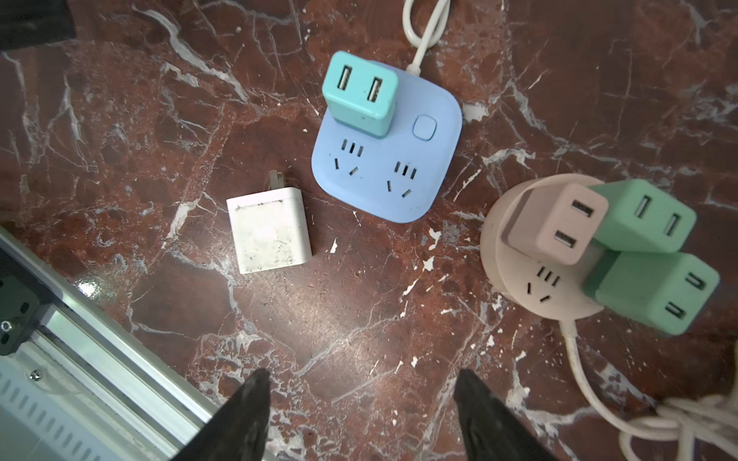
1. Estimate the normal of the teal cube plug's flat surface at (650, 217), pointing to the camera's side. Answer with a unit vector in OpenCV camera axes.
(-0.05, 0.00, -1.00)
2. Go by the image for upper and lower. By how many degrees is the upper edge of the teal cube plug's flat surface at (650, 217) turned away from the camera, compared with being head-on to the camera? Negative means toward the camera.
3
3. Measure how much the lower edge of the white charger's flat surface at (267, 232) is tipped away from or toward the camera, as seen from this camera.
away by 3°
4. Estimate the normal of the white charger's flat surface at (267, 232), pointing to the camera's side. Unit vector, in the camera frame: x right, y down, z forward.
(-0.01, 0.05, -1.00)
